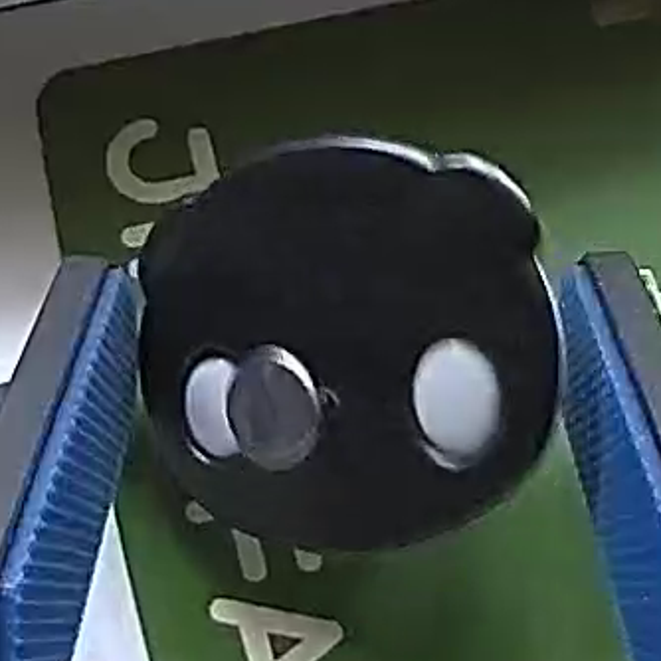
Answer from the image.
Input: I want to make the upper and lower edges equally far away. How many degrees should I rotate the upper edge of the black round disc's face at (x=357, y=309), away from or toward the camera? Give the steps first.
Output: Normal (right, down, forward): (-0.22, 0.14, -0.97)
Result: turn it 7 deg away from the camera
